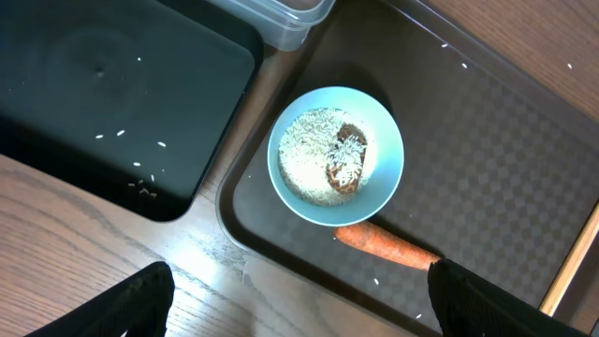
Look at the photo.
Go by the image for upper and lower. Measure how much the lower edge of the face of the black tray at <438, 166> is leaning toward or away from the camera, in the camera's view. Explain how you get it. Normal (right, down, forward): x=0.11, y=0.04, z=-0.99
Result: 2° away
